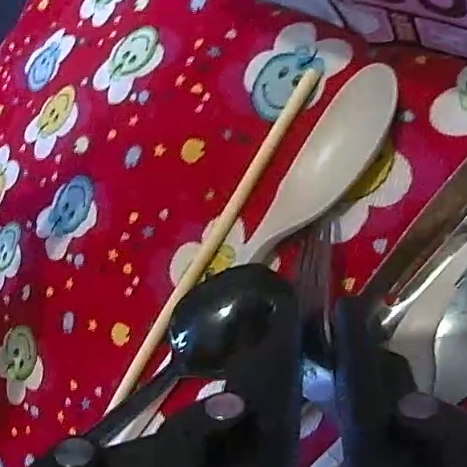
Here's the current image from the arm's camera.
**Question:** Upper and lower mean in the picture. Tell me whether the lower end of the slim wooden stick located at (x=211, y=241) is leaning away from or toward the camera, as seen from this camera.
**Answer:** Away from the camera

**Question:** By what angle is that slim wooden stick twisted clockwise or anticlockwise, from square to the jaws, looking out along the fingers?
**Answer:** Clockwise by 33°

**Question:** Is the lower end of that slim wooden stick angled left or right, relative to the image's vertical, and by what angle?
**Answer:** Left by 31°

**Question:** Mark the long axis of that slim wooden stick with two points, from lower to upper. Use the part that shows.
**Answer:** (x=111, y=412) and (x=317, y=72)

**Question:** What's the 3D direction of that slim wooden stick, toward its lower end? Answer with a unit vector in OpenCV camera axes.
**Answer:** [-0.52, 0.84, 0.12]

